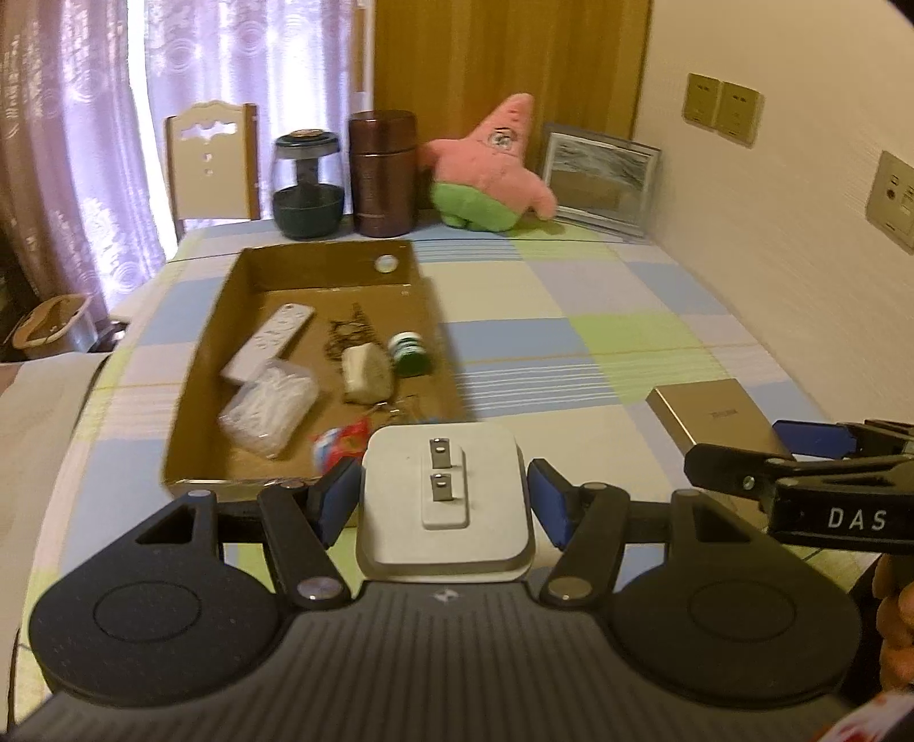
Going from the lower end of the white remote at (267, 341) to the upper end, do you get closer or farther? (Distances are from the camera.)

farther

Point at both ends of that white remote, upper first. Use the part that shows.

(308, 301) and (228, 381)

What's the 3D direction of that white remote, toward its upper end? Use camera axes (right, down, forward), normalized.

[0.18, -0.56, 0.81]

